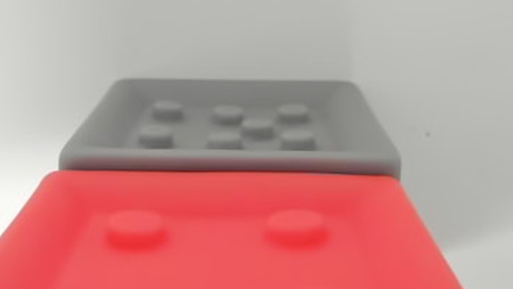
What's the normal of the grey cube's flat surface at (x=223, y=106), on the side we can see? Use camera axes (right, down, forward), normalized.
[0.01, -0.96, -0.29]

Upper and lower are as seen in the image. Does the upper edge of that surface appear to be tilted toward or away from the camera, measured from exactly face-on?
Away from the camera

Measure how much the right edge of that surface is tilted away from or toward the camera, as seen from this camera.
1° toward the camera

